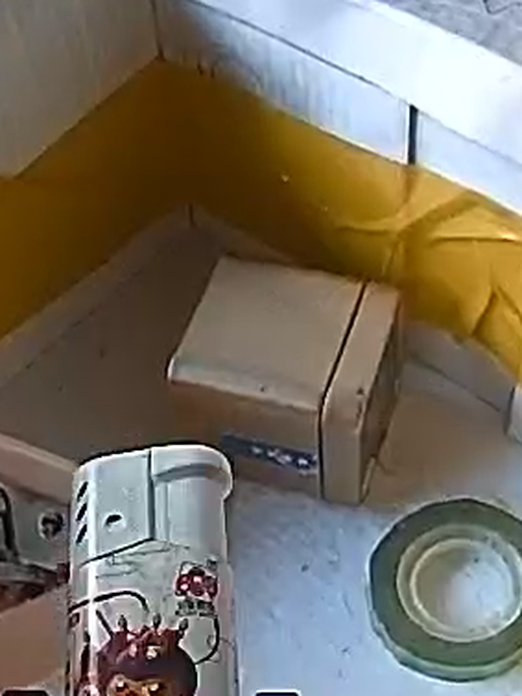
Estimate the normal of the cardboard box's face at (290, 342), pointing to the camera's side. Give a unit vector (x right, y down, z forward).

(-0.08, -0.60, -0.80)

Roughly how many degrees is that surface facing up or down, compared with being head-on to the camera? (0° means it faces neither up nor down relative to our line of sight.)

37° up

